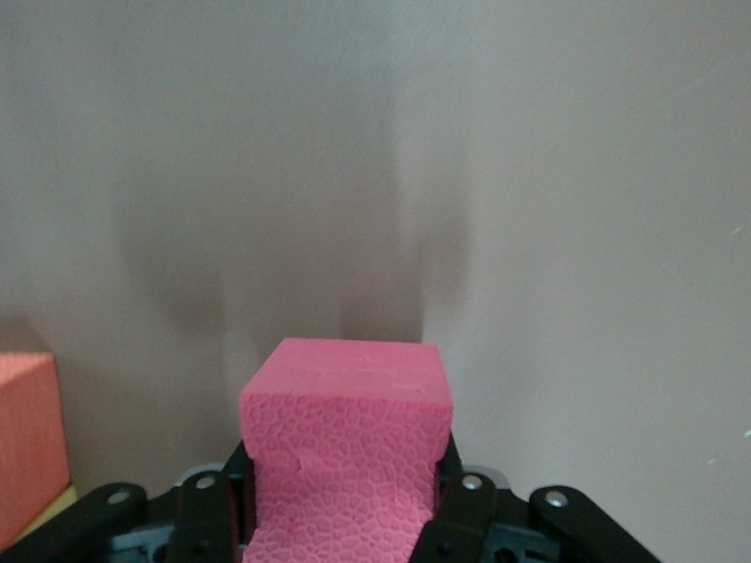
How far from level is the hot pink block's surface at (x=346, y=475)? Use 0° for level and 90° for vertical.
4 deg

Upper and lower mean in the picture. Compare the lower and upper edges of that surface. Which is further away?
the lower edge

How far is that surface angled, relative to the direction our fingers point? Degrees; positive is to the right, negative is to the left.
-1

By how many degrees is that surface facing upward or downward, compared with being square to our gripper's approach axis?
4 deg downward

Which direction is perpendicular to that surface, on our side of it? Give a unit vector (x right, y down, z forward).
(-0.03, 0.14, -0.99)

